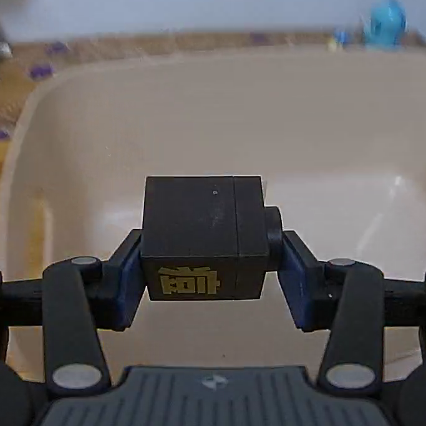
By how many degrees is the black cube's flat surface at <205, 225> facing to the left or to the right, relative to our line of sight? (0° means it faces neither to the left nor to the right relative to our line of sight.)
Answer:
1° left
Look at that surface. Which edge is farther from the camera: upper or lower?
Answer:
upper
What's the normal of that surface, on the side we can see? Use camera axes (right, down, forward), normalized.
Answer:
(0.00, -0.67, -0.74)
